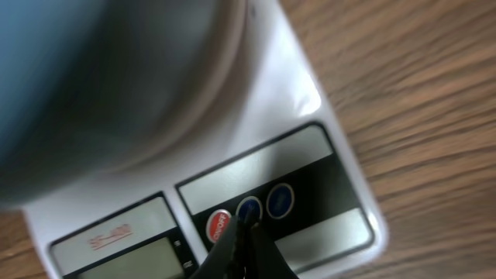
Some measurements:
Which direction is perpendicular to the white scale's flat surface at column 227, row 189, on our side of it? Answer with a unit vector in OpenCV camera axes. (-0.14, 0.05, -0.99)
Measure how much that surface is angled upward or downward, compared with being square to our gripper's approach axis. 23 degrees upward
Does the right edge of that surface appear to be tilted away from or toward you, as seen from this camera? toward me
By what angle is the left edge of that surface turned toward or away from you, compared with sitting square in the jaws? 8 degrees away from me
